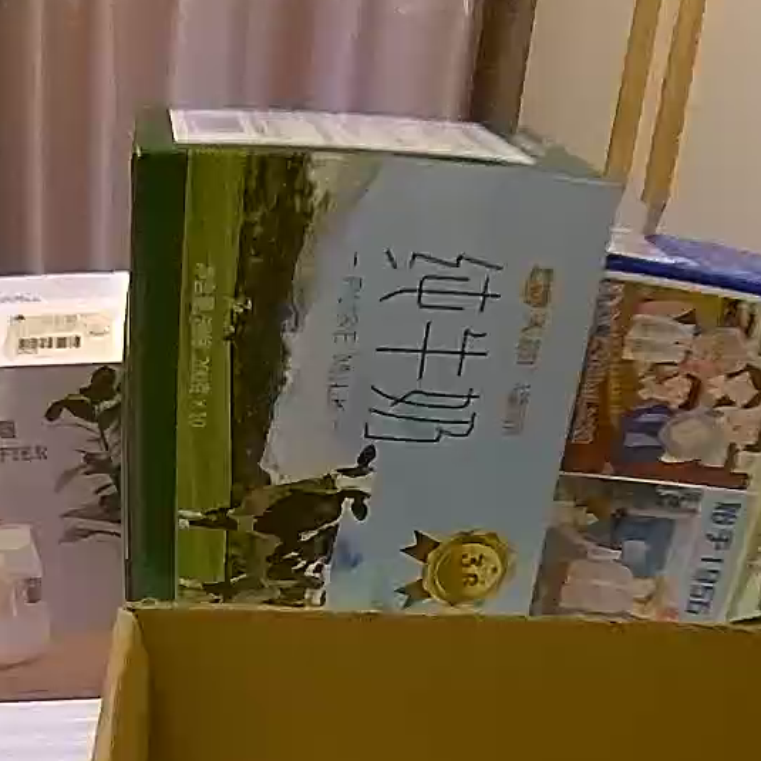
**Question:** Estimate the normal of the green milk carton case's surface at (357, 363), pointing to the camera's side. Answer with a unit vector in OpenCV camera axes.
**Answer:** x=0.20, y=0.39, z=-0.90

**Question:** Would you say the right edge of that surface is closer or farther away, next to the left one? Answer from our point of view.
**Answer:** Farther away.

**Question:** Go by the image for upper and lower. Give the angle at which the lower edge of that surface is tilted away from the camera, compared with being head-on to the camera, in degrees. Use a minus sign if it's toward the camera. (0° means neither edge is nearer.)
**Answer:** 23

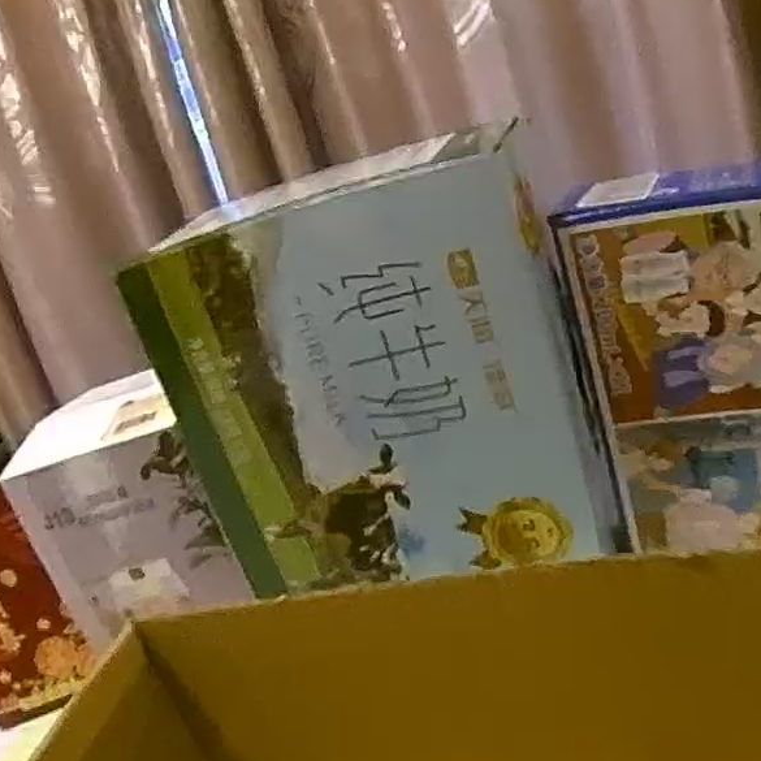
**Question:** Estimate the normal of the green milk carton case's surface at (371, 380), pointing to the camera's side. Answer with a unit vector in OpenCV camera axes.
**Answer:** x=-0.21, y=0.39, z=-0.90

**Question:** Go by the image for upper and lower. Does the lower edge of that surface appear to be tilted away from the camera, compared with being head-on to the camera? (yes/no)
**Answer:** Yes.

